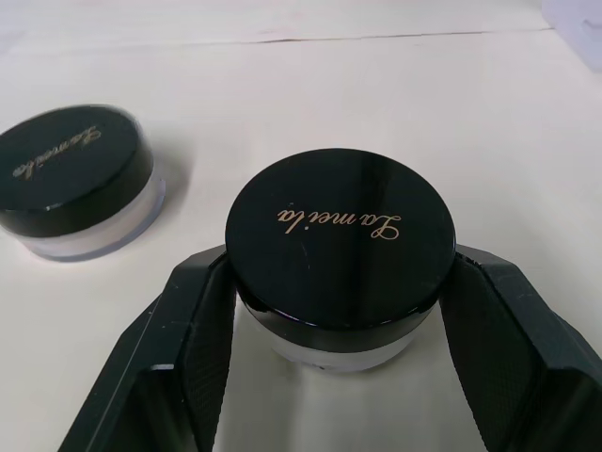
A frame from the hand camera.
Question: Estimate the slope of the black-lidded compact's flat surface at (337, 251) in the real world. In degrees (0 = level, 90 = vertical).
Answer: 3 deg.

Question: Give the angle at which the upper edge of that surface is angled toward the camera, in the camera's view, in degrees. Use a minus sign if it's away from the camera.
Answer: -33

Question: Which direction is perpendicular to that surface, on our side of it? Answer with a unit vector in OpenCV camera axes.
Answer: x=-0.02, y=-0.60, z=-0.80

